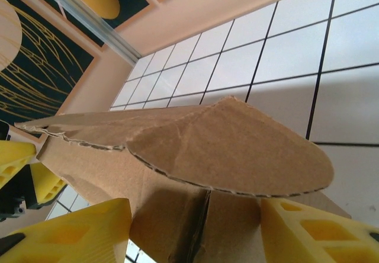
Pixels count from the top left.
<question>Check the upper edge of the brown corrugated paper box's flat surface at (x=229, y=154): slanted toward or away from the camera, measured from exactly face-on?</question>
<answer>Away.</answer>
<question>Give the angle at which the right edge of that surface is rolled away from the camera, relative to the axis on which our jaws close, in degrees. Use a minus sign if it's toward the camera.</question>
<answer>3</answer>
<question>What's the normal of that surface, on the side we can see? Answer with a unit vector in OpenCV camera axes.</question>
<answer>[0.02, -0.67, -0.74]</answer>
